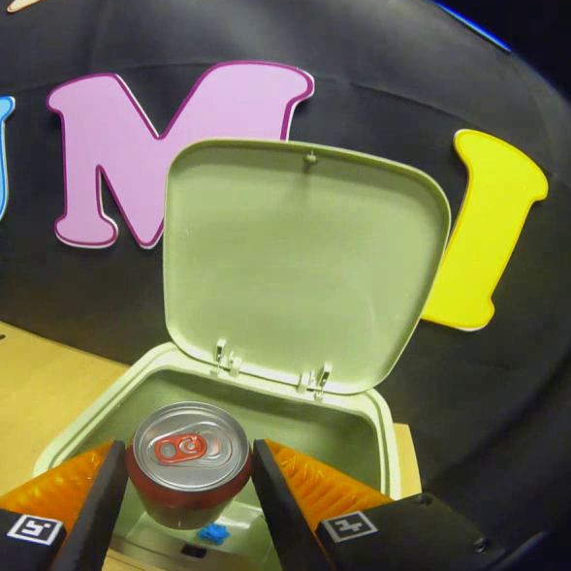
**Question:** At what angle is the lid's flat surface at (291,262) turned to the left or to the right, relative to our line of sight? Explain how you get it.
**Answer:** Normal (right, down, forward): (-0.16, 0.37, -0.92)
Result: 8 degrees to the left.

